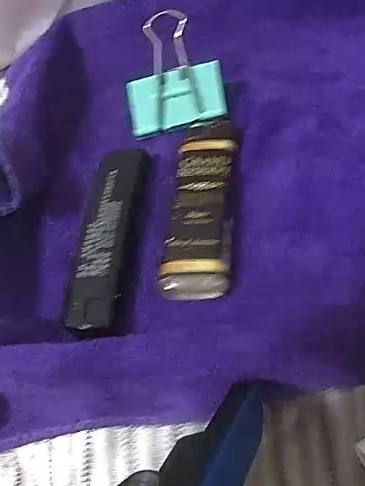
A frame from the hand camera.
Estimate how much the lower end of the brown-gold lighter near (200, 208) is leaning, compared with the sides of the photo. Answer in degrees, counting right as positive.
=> -7
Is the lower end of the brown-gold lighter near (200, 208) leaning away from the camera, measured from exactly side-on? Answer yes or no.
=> No.
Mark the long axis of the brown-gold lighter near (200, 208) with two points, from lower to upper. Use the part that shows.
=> (191, 301) and (214, 115)
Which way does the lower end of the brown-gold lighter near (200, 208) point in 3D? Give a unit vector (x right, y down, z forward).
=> x=-0.10, y=0.83, z=-0.55
